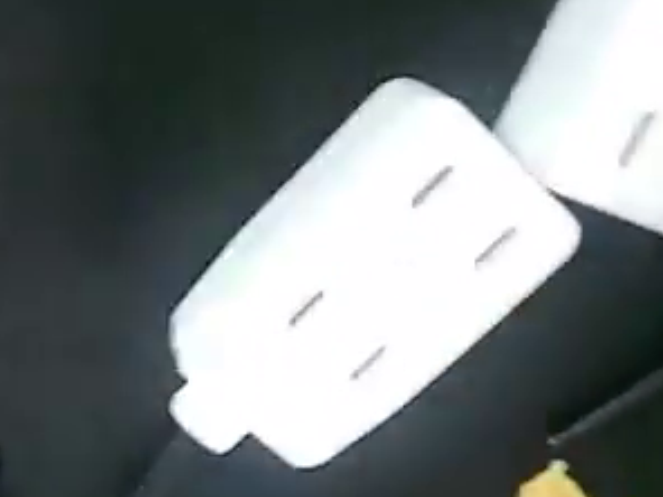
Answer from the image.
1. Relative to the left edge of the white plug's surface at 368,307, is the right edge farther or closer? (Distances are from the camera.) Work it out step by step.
Normal (right, down, forward): (0.17, 0.29, -0.94)
Result: Farther.
